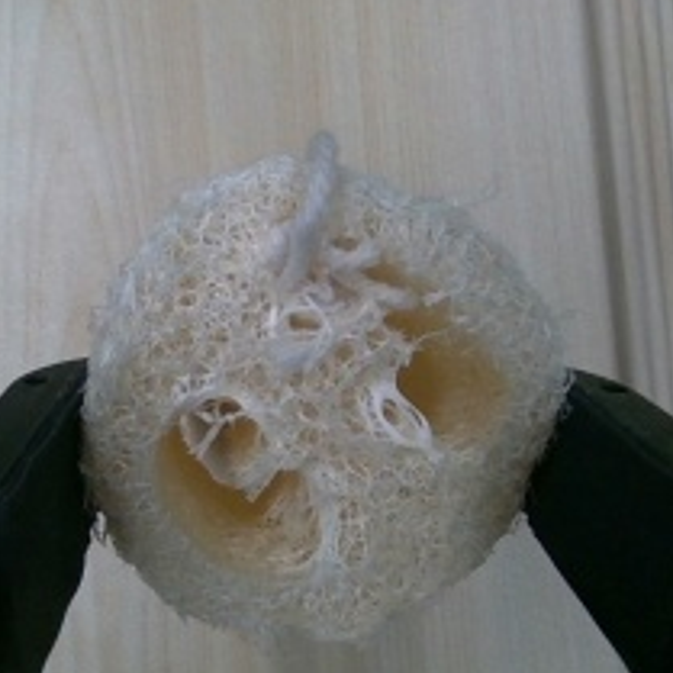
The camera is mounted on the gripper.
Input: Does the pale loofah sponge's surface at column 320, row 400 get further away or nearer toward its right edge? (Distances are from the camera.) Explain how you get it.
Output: Normal (right, down, forward): (0.25, 0.10, -0.96)
Result: Further away
